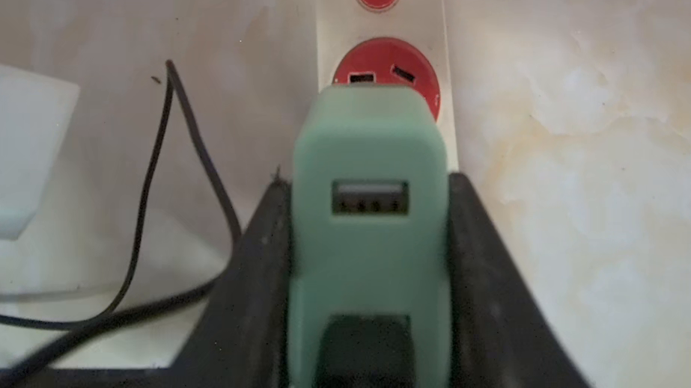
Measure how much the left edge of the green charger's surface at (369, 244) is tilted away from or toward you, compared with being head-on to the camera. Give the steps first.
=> Normal (right, down, forward): x=-0.05, y=0.33, z=-0.94
Result: 1 degree away.
